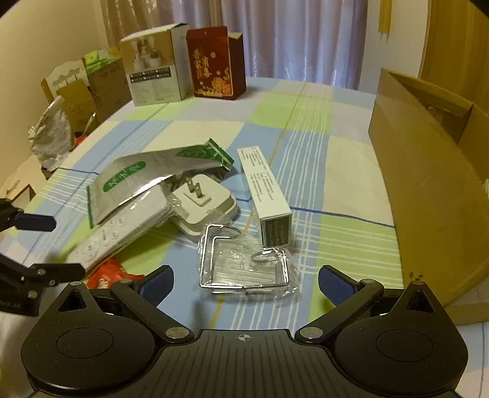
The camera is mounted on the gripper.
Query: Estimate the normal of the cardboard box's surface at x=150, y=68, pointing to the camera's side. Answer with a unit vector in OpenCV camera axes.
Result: (-0.10, 0.73, -0.68)
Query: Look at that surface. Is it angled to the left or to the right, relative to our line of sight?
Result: Left
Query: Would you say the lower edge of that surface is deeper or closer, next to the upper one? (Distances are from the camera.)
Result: Deeper
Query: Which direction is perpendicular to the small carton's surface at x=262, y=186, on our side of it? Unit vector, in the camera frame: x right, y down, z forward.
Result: (-0.10, -0.78, -0.62)
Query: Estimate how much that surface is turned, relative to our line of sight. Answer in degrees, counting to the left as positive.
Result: 5
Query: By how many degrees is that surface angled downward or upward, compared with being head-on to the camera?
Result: Up by 54°
